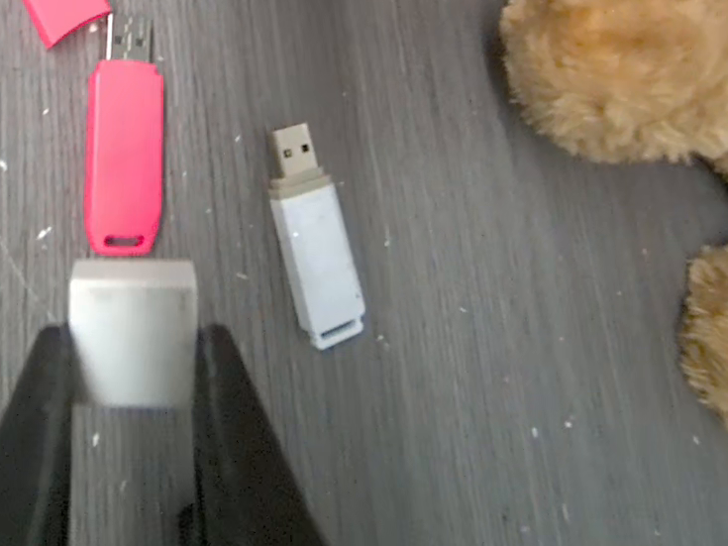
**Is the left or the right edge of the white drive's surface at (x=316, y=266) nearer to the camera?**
The left edge.

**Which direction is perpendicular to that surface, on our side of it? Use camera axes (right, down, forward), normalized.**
[0.58, 0.10, -0.81]

